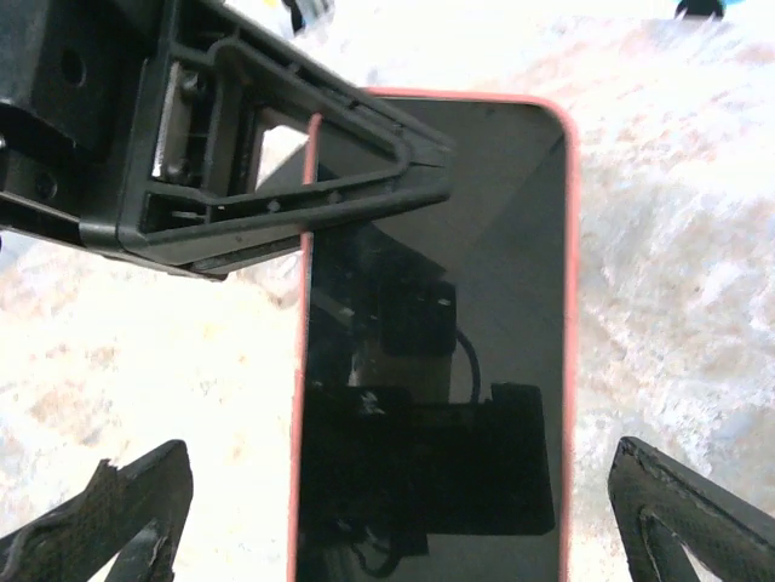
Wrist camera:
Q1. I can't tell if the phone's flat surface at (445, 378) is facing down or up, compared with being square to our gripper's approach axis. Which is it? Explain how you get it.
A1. Normal (right, down, forward): [0.00, -0.06, -1.00]
Fingers: [0.02, -0.44, 0.90]
Result: up

